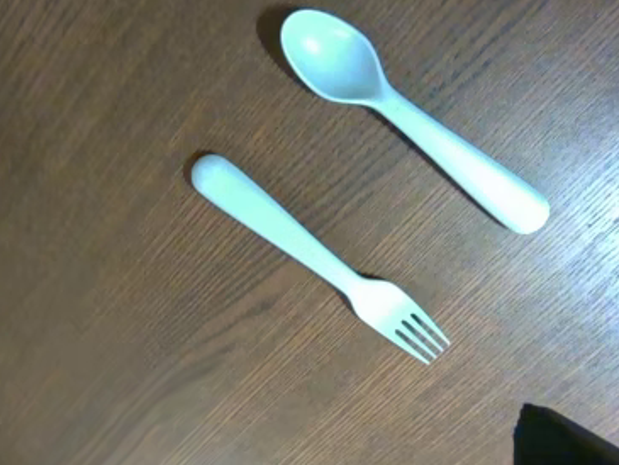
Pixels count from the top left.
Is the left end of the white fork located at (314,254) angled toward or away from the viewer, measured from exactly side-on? Toward the viewer.
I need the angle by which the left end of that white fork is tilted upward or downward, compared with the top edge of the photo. Upward by 38 degrees.
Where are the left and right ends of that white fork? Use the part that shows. (195,163) and (442,352)
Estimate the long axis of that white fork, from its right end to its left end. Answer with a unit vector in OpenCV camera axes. [-0.77, -0.60, -0.21]
